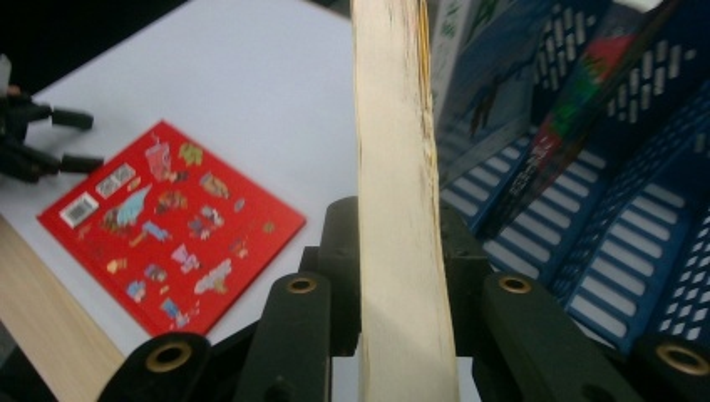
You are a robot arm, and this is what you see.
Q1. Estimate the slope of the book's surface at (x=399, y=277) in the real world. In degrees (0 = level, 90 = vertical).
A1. 12°.

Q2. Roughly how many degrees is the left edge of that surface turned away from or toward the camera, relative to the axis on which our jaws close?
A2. Away from the camera by 3°.

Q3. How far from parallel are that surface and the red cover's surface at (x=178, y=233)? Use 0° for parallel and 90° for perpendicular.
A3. 9°.

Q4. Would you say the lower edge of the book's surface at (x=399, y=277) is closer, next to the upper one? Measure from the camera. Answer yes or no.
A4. Yes.

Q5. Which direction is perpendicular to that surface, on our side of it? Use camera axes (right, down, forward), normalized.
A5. (-0.04, -0.34, -0.94)

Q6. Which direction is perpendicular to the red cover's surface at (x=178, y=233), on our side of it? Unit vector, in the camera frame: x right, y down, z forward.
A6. (-0.05, -0.48, -0.87)

